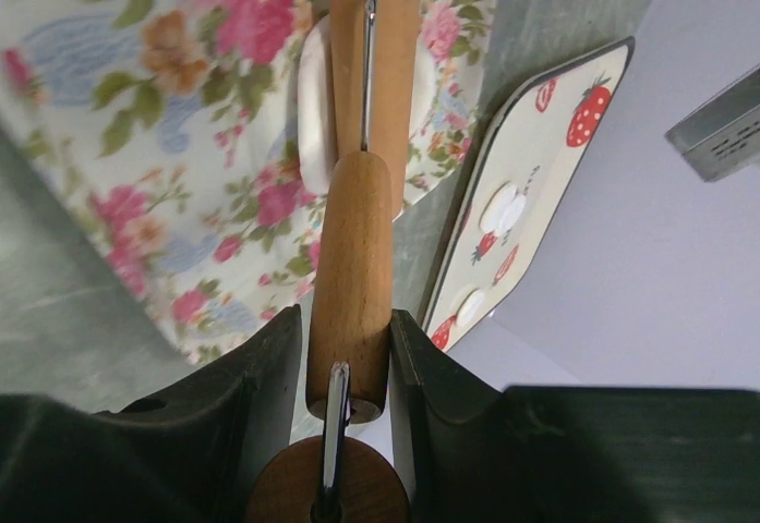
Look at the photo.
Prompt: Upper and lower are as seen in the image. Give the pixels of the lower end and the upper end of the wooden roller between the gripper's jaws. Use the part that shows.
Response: (348, 422) and (360, 151)

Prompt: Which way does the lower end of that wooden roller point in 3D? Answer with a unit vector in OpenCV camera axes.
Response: [-0.01, 0.81, -0.59]

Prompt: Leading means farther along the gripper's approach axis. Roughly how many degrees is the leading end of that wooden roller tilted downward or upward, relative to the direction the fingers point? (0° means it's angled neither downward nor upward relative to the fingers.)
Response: Up by 4 degrees

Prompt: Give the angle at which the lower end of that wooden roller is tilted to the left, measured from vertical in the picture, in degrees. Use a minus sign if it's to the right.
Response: 3

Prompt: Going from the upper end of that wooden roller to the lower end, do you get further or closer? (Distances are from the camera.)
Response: Closer

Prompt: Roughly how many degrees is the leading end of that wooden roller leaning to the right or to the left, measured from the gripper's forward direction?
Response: Right by 1 degree

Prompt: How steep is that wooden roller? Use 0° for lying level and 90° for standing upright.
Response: 43 degrees

